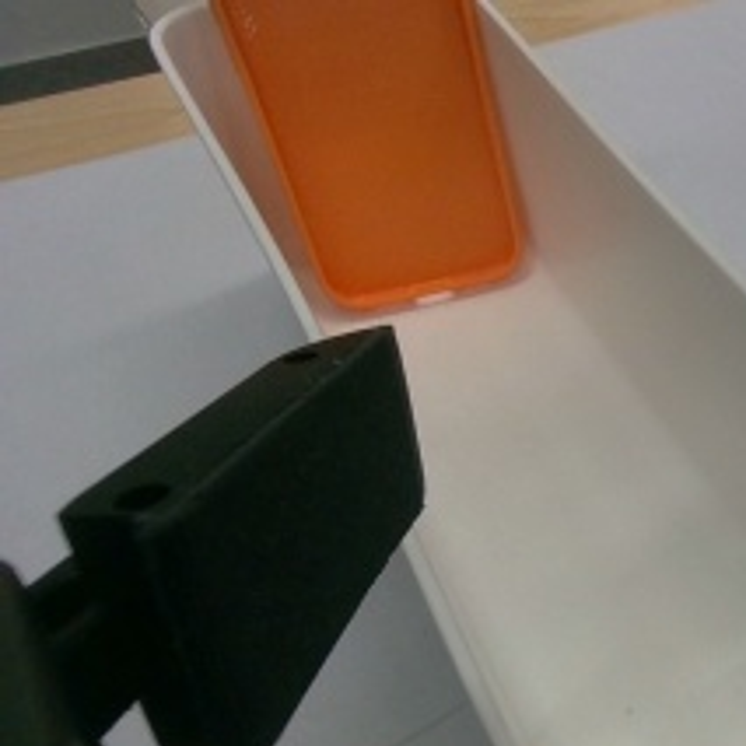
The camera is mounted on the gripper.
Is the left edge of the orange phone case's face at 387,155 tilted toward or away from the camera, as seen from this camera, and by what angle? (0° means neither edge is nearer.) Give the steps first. Normal (right, down, forward): [0.00, 0.42, -0.91]
Result: 0 degrees
